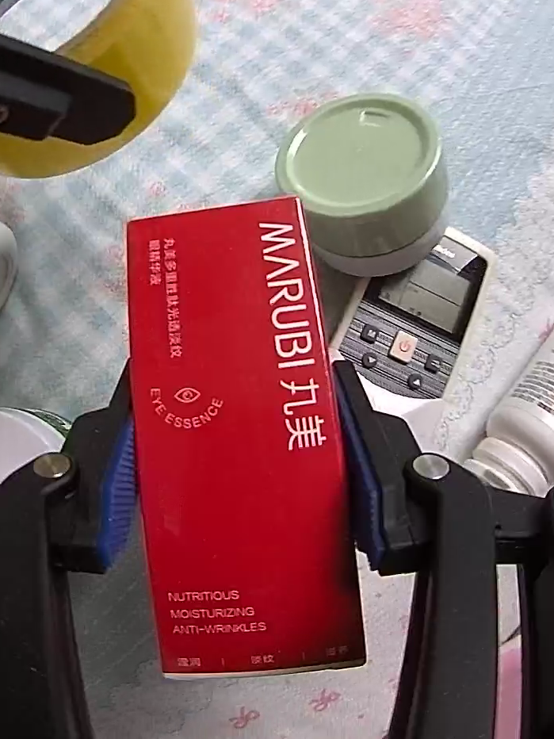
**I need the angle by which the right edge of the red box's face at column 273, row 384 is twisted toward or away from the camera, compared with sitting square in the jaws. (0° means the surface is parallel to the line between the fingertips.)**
6 degrees toward.

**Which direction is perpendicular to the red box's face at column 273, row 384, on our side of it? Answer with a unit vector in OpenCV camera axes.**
(-0.02, -0.12, -0.99)

